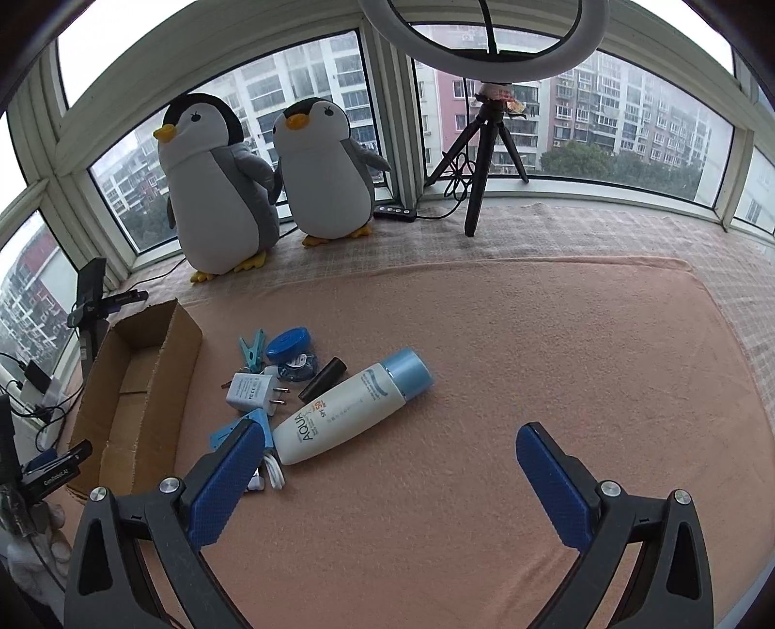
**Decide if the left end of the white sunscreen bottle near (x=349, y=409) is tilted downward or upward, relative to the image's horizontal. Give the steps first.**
Ends: left (x=277, y=455); right (x=421, y=361)
Result: Down.

